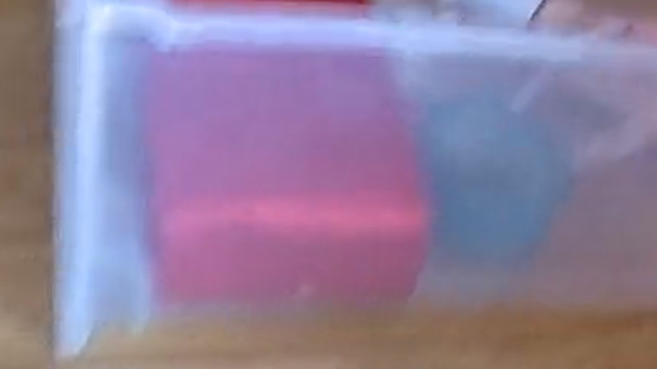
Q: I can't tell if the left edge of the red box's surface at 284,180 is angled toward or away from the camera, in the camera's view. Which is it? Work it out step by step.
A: Normal (right, down, forward): [0.23, 0.72, -0.65]
Result: toward
